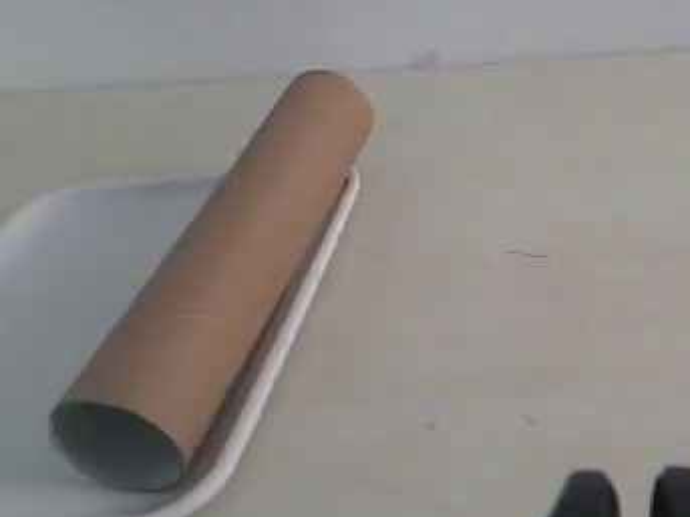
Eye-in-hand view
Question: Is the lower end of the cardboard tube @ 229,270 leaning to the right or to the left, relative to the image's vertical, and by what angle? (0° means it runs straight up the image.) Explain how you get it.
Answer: Ends: lower 96,477; upper 350,81
Result: 33° left.

